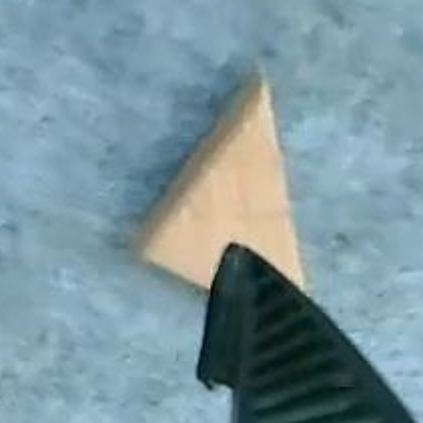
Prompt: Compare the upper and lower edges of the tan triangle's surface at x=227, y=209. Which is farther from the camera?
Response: the lower edge

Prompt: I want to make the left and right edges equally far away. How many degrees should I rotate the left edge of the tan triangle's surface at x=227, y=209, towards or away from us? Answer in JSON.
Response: {"turn": "away", "degrees": 17}

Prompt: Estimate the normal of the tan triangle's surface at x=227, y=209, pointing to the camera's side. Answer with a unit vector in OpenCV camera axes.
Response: (0.25, 0.50, -0.83)

